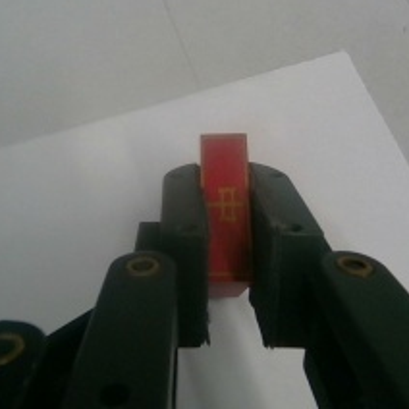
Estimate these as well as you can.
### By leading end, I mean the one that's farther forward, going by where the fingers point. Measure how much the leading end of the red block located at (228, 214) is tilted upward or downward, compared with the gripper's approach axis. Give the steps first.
Ends: upper (221, 134); lower (234, 296)
Axis, lower to upper (right, down, forward): [-0.05, -0.94, 0.33]
Fingers: [-0.05, -0.37, 0.93]
Result: 49 degrees upward.

